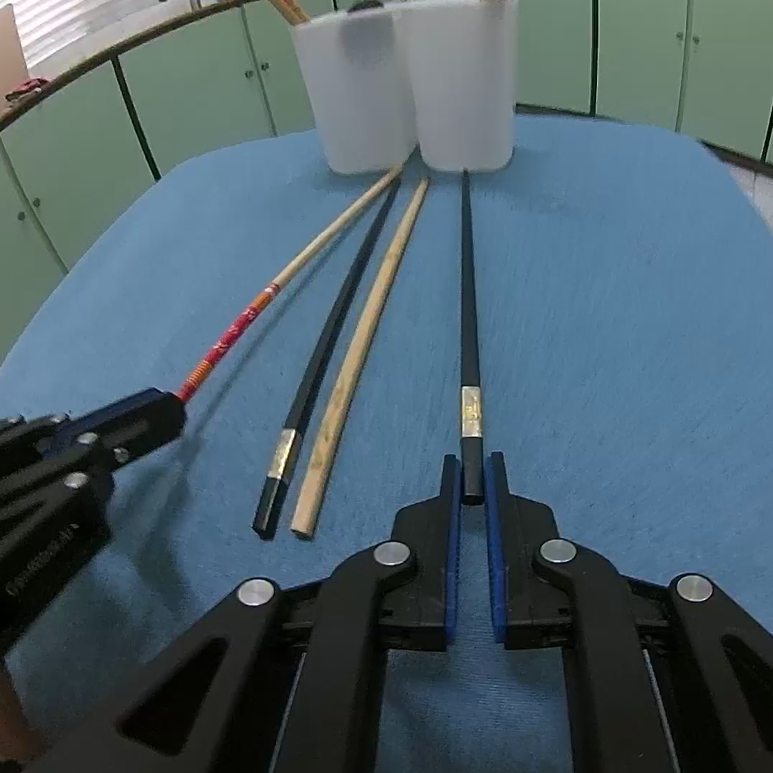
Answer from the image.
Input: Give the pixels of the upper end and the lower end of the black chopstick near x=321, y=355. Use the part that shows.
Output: x=400, y=178 and x=260, y=538
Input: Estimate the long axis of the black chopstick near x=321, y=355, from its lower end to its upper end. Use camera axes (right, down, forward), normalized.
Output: (0.20, -0.79, 0.58)
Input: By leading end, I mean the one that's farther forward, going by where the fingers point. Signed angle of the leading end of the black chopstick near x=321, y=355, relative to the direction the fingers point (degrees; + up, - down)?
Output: 33
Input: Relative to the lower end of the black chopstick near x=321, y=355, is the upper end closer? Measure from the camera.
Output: No.
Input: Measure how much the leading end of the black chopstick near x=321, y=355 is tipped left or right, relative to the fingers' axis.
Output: Right by 5 deg.
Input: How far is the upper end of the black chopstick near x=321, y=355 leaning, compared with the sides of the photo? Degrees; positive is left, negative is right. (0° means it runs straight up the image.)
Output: -21
